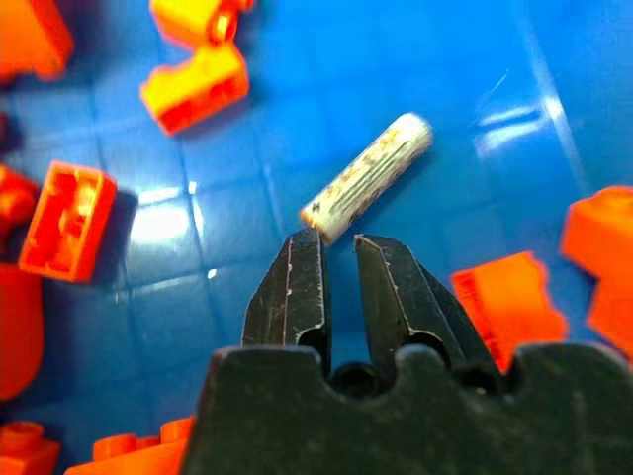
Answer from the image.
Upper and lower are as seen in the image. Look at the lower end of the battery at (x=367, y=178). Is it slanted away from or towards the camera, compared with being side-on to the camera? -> Towards.
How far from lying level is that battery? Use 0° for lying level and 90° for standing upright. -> 1°.
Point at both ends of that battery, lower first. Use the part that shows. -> (x=313, y=232) and (x=424, y=120)
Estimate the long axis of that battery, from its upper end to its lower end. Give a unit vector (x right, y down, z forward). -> x=-0.69, y=0.70, z=-0.18
